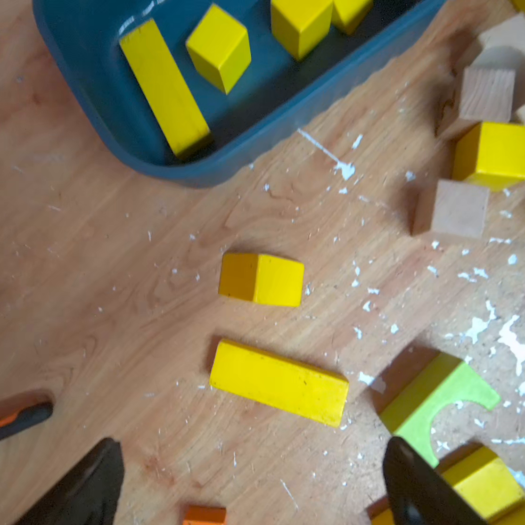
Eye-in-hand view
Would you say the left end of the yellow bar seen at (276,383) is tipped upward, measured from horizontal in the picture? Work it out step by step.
Ends: left (213,362); right (345,406)
Result: Yes

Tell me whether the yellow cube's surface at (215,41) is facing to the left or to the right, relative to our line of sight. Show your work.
Normal (right, down, forward): [-0.10, -0.03, -1.00]
Result: Left

